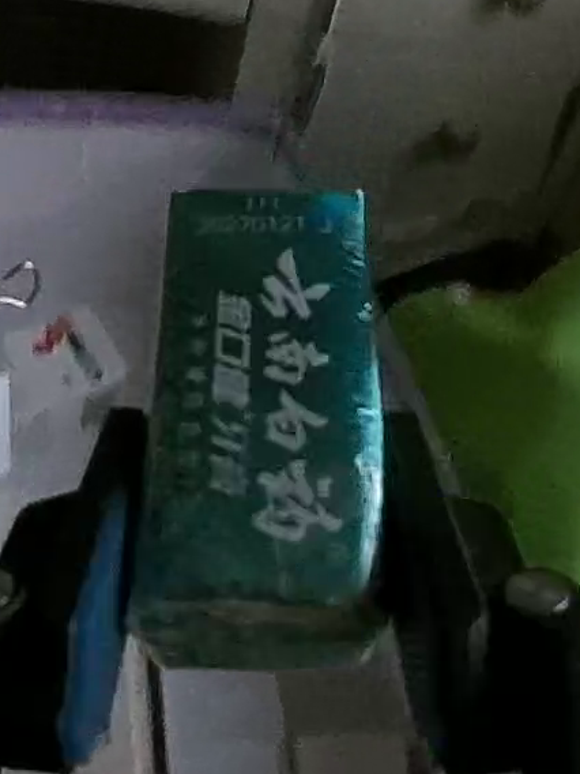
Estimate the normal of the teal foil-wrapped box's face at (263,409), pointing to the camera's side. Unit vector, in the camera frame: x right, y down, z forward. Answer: (0.00, -0.41, -0.91)
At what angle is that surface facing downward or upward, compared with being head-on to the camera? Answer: upward by 23 degrees
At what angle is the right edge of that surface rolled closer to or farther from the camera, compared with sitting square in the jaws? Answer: closer to the camera by 1 degree
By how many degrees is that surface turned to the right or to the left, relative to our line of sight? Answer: to the left by 1 degree
